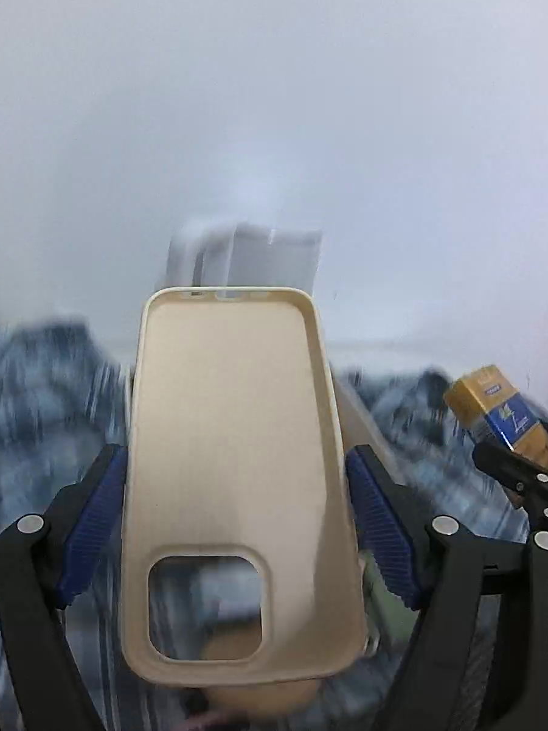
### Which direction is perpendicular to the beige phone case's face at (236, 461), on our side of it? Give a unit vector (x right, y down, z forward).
x=0.09, y=-0.55, z=-0.83

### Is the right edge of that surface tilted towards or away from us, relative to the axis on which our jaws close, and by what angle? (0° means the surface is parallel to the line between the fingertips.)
0 degrees

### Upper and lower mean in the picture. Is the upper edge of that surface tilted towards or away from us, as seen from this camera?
Away

